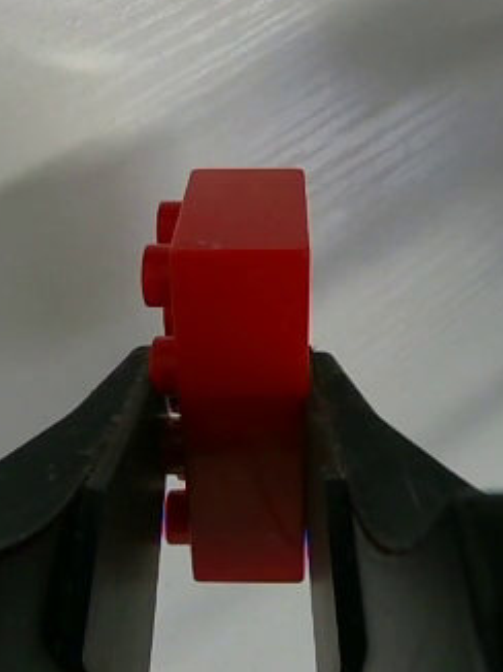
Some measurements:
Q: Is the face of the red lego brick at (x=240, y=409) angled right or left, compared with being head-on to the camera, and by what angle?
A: Left by 1°.
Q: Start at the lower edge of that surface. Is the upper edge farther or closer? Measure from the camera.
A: Closer.
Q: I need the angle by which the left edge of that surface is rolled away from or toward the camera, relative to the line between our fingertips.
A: 0°.
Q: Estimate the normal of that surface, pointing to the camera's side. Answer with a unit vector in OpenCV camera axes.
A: (-0.01, 0.48, -0.88)
